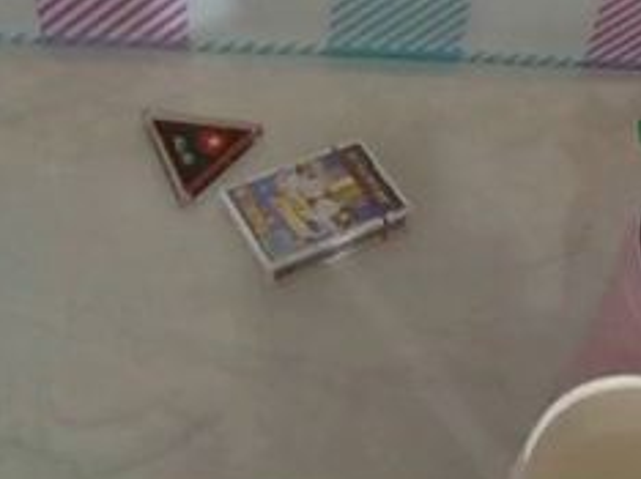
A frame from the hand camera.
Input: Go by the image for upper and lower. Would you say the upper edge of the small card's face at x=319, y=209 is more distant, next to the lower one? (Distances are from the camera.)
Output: Yes.
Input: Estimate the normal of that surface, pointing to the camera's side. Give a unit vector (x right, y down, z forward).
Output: [0.05, -0.57, -0.82]
